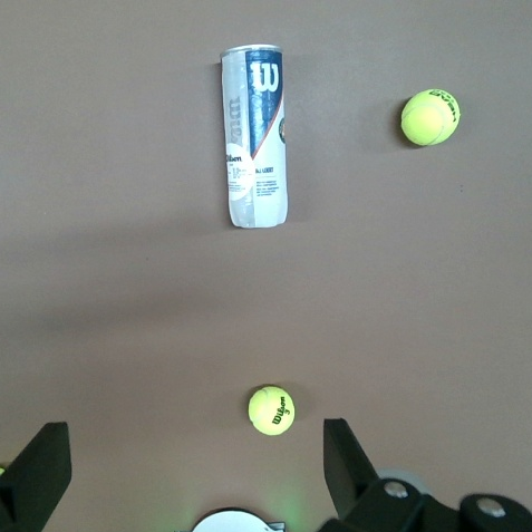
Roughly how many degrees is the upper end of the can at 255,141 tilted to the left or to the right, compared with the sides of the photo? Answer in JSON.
{"direction": "left", "degrees": 3}
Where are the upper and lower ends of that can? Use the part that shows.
249,45 and 259,227
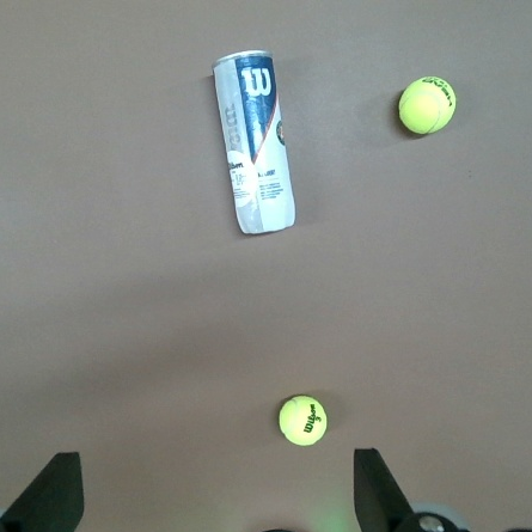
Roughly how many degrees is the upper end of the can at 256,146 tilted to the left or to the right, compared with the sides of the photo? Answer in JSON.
{"direction": "left", "degrees": 10}
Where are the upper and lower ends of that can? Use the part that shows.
239,52 and 271,231
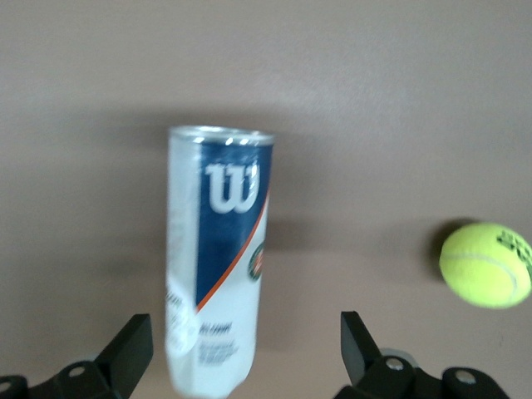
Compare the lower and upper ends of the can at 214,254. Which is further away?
the lower end
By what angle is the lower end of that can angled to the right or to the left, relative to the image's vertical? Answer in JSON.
{"direction": "left", "degrees": 2}
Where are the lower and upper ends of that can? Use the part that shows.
209,398 and 219,126
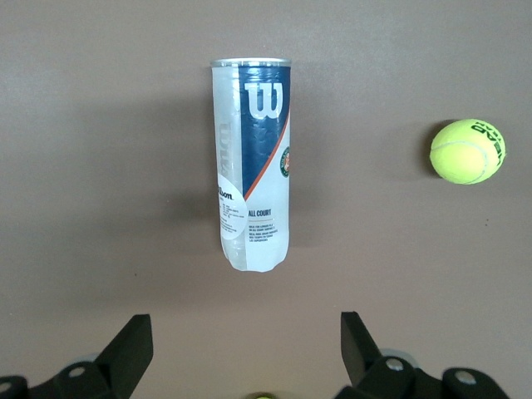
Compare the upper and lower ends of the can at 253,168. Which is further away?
the lower end
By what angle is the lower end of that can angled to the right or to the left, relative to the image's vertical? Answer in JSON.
{"direction": "right", "degrees": 1}
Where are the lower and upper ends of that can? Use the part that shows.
255,271 and 251,58
